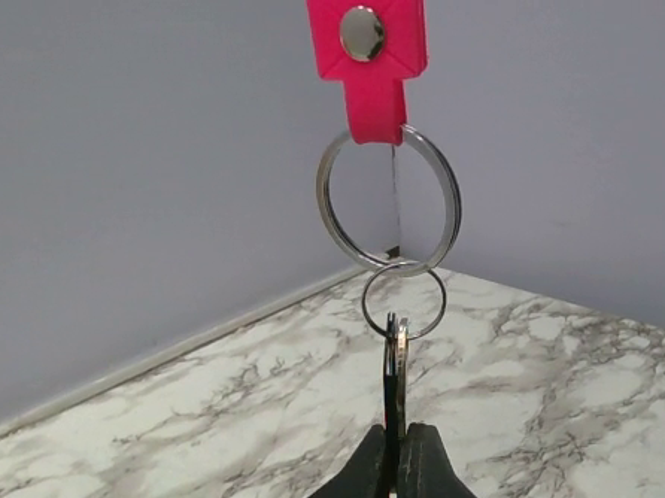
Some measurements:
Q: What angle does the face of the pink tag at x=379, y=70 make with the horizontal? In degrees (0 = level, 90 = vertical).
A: 79°
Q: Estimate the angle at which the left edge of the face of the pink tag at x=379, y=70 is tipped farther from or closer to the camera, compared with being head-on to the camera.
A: 5° farther from the camera
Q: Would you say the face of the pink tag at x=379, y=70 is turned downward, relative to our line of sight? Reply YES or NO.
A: YES
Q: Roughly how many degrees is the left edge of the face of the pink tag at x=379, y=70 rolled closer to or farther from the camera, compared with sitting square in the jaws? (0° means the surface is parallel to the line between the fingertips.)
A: 1° farther from the camera
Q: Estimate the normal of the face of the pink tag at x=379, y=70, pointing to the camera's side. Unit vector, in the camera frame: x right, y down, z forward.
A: [-0.14, 0.52, -0.84]
